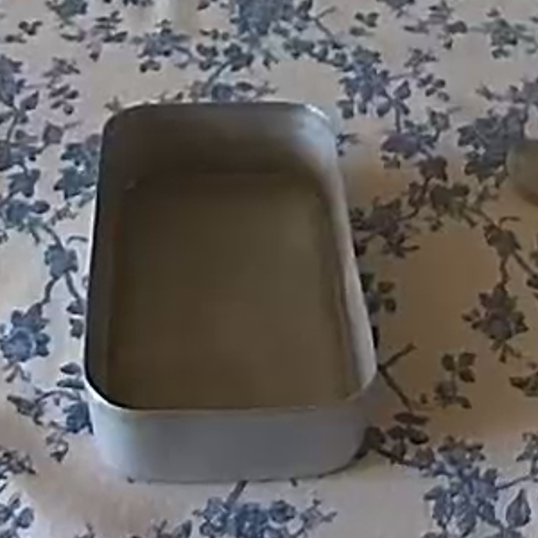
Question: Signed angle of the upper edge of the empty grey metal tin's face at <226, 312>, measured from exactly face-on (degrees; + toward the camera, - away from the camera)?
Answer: -41

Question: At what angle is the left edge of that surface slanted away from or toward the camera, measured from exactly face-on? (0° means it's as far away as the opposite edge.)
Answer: 0°

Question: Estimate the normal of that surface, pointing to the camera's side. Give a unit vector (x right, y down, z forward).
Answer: [0.02, -0.68, -0.73]

